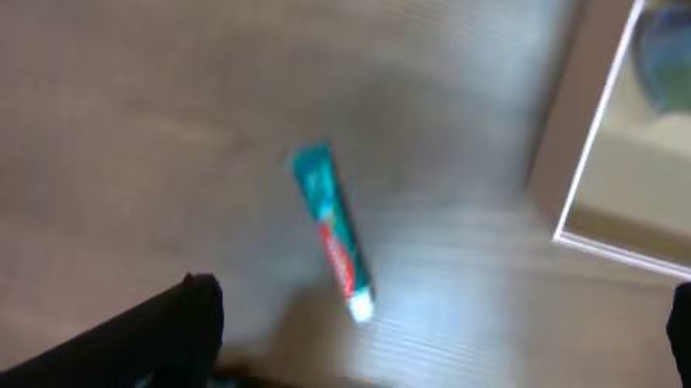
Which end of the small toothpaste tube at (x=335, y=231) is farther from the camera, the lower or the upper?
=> Lower.
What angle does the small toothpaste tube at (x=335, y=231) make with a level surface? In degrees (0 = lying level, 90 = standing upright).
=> 4 degrees.
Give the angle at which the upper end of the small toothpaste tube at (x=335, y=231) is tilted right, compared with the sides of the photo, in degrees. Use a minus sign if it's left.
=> -19
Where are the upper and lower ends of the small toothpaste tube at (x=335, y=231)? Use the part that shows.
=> (x=305, y=146) and (x=367, y=320)
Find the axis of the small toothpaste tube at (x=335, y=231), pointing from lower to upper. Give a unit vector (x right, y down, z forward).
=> (-0.33, -0.94, -0.13)
